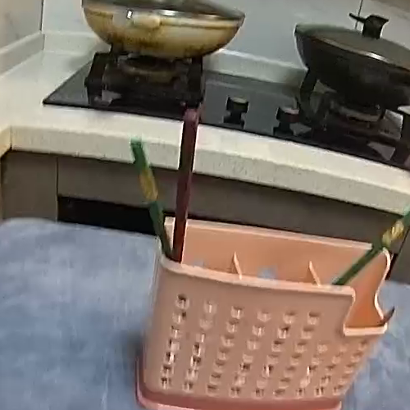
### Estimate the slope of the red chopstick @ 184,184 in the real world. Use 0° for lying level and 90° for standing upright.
77°.

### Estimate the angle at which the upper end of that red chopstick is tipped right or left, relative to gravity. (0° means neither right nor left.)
4° left.

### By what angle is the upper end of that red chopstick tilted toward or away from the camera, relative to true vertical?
12° toward the camera.

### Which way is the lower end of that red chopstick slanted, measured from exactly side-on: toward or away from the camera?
Away from the camera.

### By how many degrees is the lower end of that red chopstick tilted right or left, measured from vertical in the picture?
6° left.

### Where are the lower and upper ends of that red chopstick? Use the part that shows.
176,261 and 192,107

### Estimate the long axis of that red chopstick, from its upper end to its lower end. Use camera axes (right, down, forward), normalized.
x=-0.11, y=0.77, z=0.63

